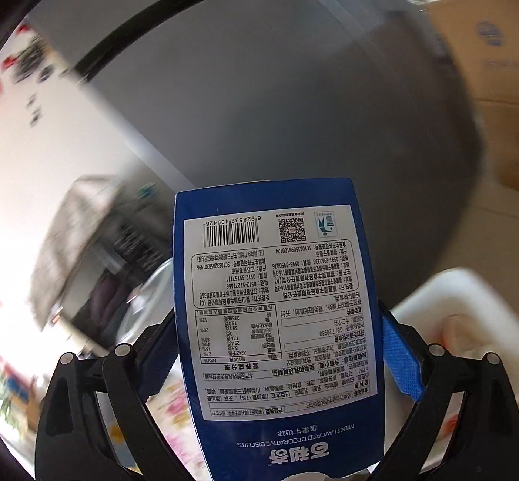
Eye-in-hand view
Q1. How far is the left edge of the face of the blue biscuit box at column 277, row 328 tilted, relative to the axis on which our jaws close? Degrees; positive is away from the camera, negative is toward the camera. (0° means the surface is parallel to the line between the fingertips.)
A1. -5

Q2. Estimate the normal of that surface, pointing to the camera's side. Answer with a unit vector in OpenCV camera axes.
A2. x=0.00, y=-0.29, z=-0.96

